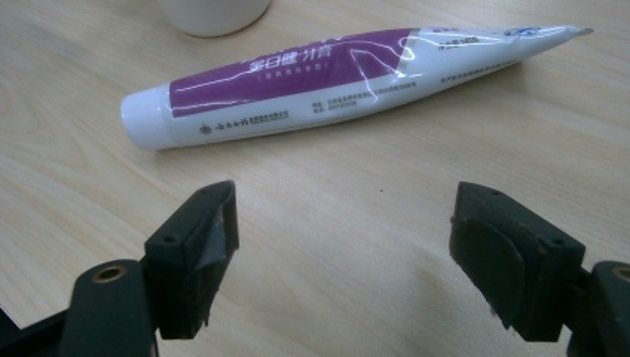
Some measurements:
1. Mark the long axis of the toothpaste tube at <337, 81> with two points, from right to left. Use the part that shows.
<590, 27> and <124, 127>
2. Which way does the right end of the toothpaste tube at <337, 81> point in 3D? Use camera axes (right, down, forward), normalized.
[0.98, -0.20, -0.04]
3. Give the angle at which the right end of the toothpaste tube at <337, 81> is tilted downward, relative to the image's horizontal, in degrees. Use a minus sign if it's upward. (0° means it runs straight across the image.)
-12
